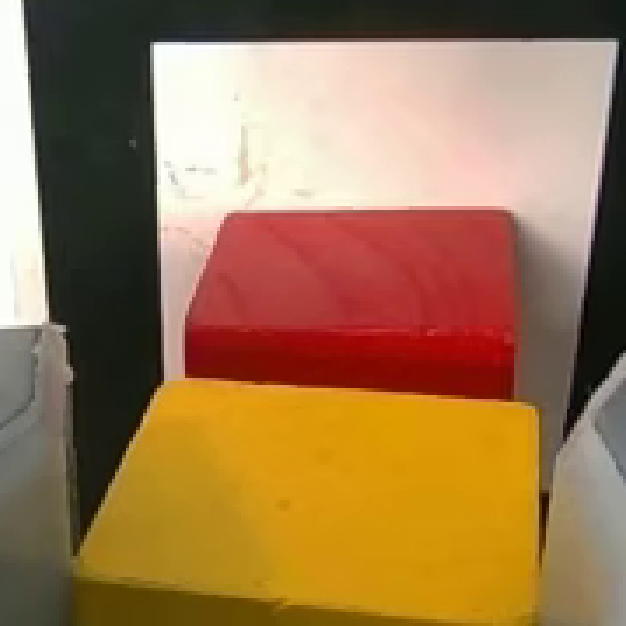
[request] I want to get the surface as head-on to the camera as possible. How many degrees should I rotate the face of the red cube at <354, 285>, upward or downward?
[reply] Turn it downward by 66°.
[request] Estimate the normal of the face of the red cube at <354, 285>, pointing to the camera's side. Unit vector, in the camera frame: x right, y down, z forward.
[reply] [0.00, -0.91, -0.42]
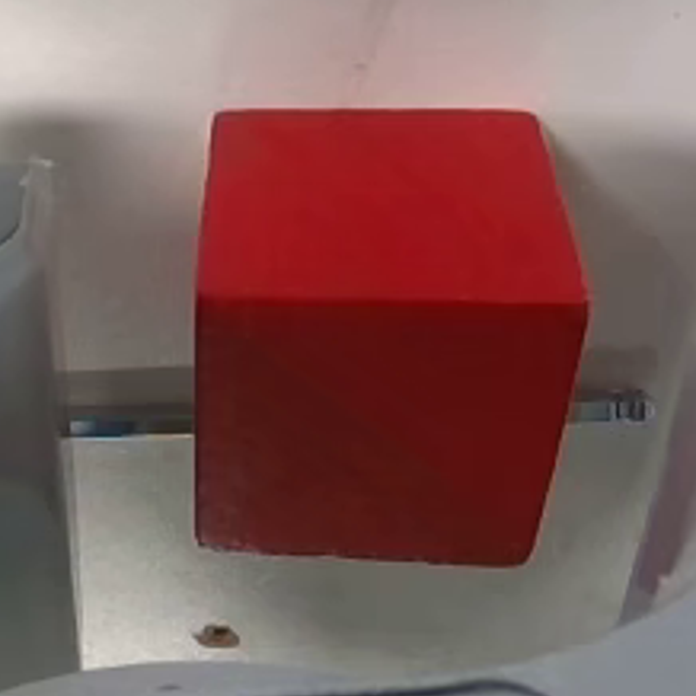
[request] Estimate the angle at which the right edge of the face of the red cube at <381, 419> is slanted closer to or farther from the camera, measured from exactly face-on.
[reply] Farther from the camera by 6°.
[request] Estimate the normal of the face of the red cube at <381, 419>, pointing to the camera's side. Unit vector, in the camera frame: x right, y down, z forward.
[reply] [0.07, 0.46, -0.89]
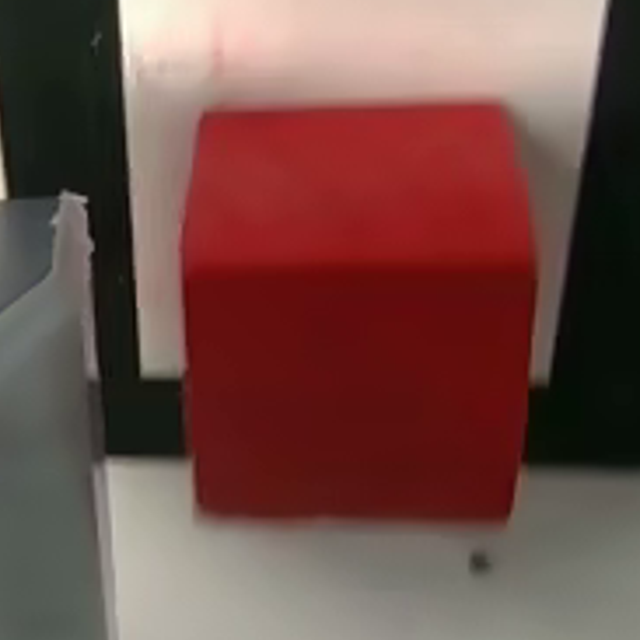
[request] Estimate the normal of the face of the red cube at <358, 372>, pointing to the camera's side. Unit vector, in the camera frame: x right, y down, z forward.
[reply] [-0.01, 0.54, -0.84]
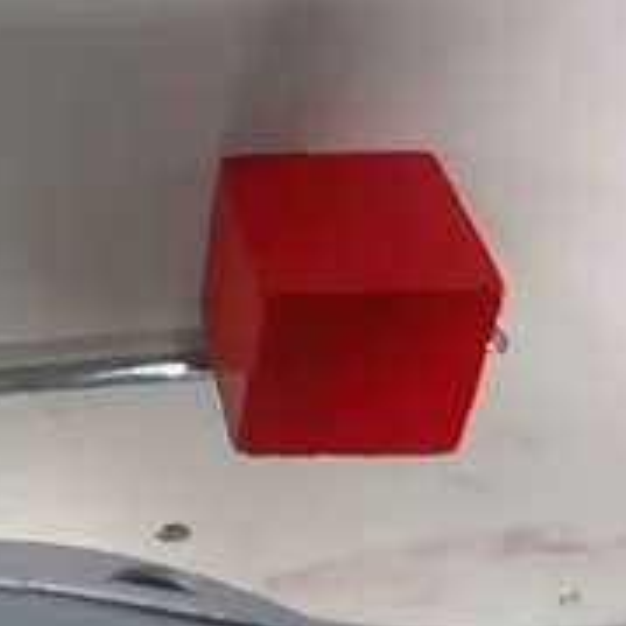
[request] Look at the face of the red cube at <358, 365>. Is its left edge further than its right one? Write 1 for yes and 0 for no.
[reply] 0
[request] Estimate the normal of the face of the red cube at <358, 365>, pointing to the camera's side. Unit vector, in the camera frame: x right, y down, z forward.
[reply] [0.23, 0.61, -0.76]
